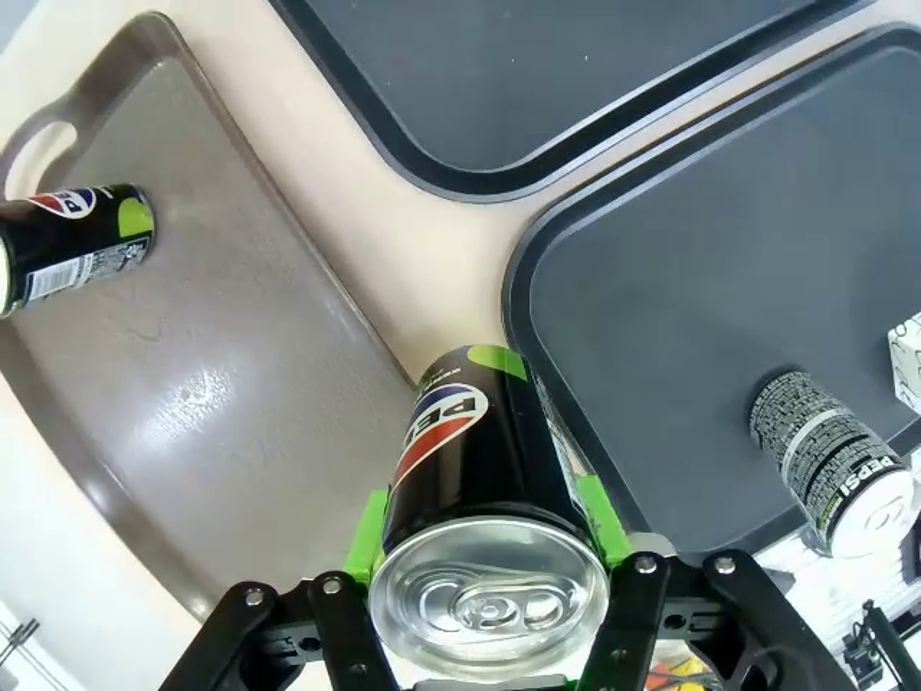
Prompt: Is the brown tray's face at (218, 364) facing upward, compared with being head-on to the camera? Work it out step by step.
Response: Normal (right, down, forward): (-0.09, 0.35, -0.93)
Result: No.

